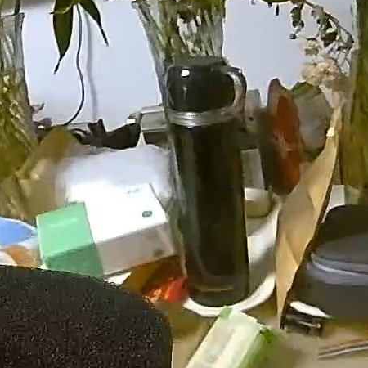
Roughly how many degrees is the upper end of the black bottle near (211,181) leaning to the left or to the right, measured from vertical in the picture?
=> left by 3 degrees
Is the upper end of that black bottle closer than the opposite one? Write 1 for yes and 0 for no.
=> 1
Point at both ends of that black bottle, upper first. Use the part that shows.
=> (204,56) and (215,306)
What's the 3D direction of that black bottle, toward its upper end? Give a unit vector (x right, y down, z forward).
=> x=-0.06, y=-0.92, z=-0.39
